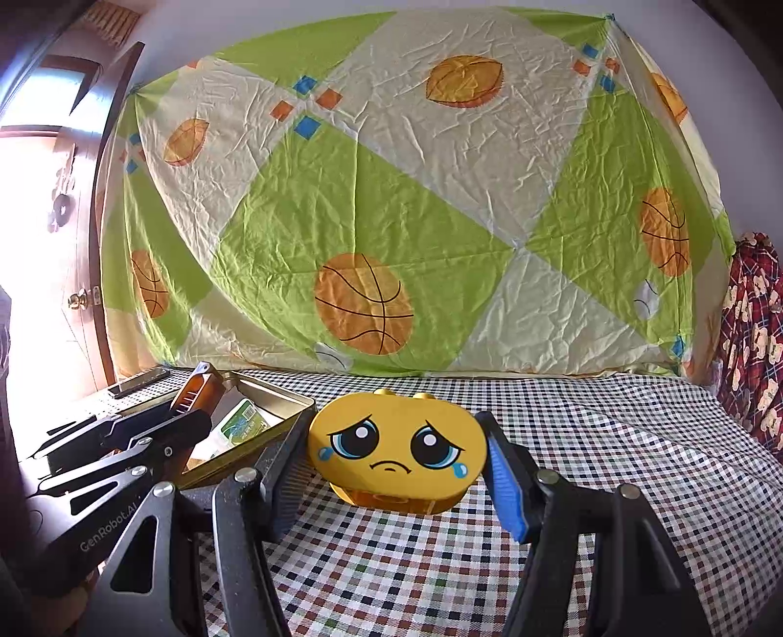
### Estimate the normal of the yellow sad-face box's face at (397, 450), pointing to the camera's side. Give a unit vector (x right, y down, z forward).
[-0.04, -0.73, -0.68]

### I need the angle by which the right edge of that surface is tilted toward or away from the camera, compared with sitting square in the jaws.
2 degrees toward

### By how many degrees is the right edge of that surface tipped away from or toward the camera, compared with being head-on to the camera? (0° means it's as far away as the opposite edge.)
1 degree toward

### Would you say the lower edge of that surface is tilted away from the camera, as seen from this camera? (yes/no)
No

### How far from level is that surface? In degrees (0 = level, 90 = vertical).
32 degrees

